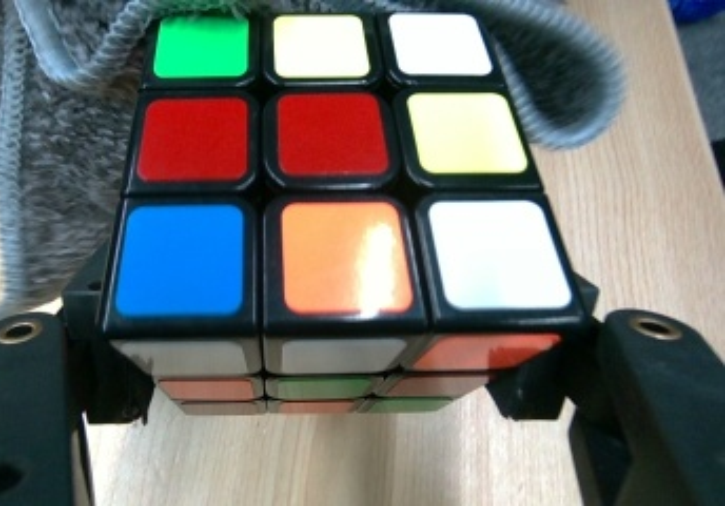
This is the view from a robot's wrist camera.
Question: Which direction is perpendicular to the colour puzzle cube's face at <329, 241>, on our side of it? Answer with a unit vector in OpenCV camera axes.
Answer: (0.18, -0.42, -0.89)

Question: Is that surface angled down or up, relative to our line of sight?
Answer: up

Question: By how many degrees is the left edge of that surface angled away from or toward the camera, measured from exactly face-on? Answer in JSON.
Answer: {"direction": "toward", "degrees": 8}

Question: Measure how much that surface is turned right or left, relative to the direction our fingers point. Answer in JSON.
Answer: {"direction": "right", "degrees": 1}

